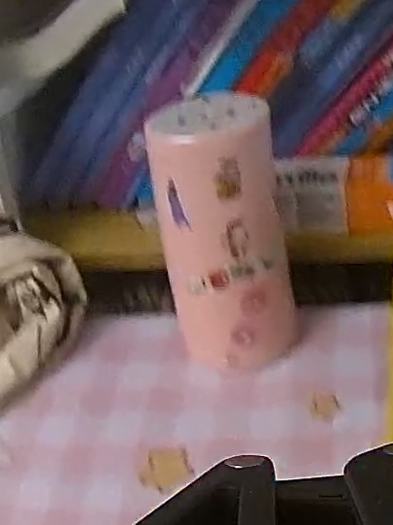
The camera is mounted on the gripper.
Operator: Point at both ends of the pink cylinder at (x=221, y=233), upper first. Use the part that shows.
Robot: (x=205, y=96) and (x=247, y=369)
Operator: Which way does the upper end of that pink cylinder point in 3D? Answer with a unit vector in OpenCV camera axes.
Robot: (-0.18, -0.87, -0.45)
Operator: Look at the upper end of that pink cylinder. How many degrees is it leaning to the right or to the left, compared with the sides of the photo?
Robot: 9° left.
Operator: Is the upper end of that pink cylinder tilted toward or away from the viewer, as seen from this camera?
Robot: Toward.
